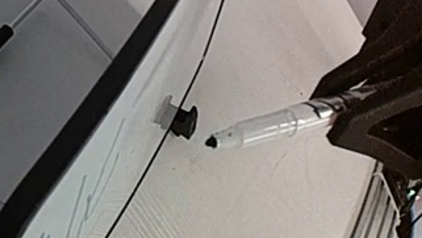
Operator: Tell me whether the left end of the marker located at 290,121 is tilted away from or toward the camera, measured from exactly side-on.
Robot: Toward the camera
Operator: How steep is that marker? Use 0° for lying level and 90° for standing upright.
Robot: 24 deg
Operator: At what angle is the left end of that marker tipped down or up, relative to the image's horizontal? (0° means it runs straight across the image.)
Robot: Down by 18 deg
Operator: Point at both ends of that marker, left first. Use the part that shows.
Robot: 206,147 and 374,91
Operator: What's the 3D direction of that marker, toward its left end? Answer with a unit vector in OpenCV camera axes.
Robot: [-0.88, 0.22, -0.43]
